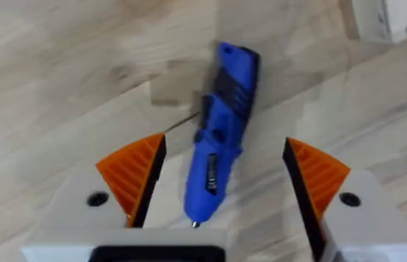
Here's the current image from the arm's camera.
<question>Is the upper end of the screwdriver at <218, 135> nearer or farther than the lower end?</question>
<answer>Nearer</answer>
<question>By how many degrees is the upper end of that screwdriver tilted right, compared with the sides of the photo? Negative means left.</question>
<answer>19</answer>
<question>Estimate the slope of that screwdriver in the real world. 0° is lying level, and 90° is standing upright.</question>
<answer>3 degrees</answer>
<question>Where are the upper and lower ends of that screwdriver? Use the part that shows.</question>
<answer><249, 48> and <187, 225></answer>
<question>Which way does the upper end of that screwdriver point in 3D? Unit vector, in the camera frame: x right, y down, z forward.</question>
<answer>(0.30, -0.90, -0.31)</answer>
